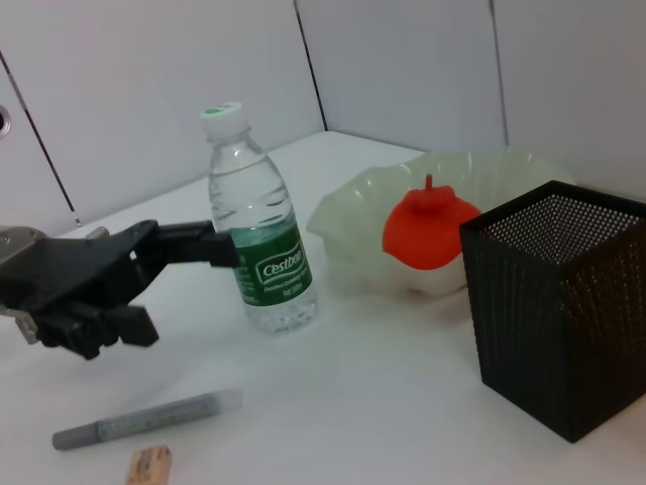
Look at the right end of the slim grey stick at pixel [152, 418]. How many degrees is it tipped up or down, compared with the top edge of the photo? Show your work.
Ends: right [243, 396]; left [52, 442]
Result: 14° up
